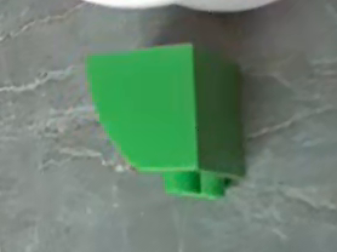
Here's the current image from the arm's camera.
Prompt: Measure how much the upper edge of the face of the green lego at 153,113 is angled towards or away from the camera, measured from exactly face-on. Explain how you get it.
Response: Normal (right, down, forward): x=-0.41, y=-0.09, z=-0.91
Result: 7° away

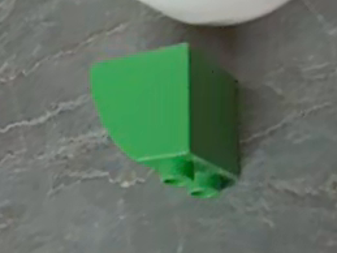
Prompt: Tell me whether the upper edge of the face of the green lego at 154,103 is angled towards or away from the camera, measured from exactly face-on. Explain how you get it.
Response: Normal (right, down, forward): x=-0.47, y=-0.24, z=-0.85
Result: away

